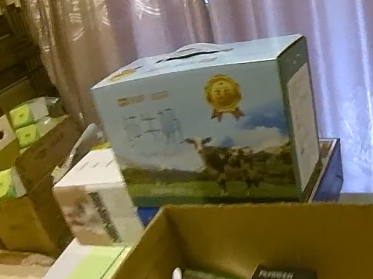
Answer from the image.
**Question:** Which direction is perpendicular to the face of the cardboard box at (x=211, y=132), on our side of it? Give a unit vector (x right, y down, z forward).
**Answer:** (-0.46, 0.43, -0.78)

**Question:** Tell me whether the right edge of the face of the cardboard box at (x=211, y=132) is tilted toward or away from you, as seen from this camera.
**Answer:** Toward me.

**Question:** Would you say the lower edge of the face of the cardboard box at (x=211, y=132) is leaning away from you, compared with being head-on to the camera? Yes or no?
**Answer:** Yes.

